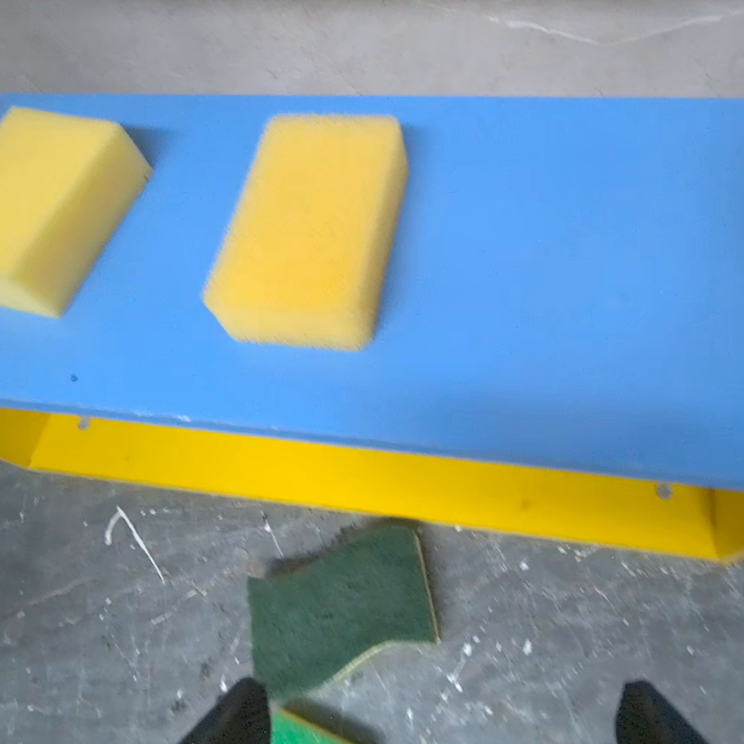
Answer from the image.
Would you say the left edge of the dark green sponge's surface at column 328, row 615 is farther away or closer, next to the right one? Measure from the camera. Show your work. Normal (right, down, forward): [-0.23, -0.47, -0.85]
Result: farther away
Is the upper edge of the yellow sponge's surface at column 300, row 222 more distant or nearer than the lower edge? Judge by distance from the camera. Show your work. Normal (right, down, forward): [-0.22, -0.47, -0.86]
Result: more distant
